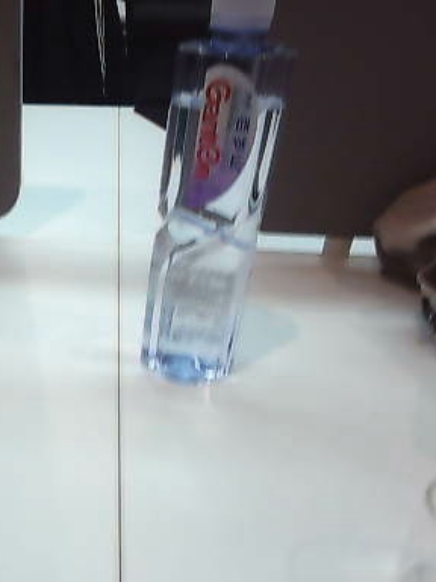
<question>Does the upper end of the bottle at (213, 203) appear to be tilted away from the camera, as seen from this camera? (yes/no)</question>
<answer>No.</answer>
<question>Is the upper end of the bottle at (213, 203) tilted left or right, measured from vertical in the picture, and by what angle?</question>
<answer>9° right.</answer>
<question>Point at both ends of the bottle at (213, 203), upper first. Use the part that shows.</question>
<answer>(245, 0) and (185, 381)</answer>
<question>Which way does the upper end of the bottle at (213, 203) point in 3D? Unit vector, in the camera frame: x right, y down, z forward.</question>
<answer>(0.14, -0.91, -0.39)</answer>
